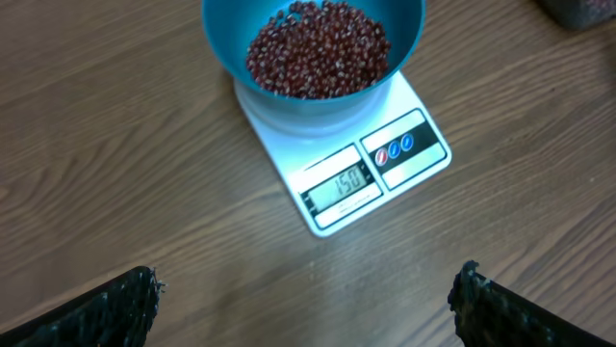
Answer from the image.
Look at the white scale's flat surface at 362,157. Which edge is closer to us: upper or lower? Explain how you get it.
Normal (right, down, forward): (0.03, -0.14, -0.99)
Result: lower

